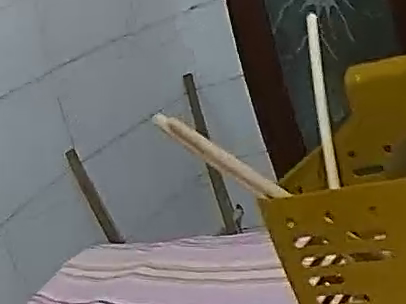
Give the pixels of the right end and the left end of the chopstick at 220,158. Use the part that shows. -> 287,201 and 154,114
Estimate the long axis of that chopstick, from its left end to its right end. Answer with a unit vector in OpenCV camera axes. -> [0.84, 0.50, 0.19]
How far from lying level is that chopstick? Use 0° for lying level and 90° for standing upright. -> 55°
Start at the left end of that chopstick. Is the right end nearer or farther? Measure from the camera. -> Farther
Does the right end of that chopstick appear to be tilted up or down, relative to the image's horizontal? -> Down
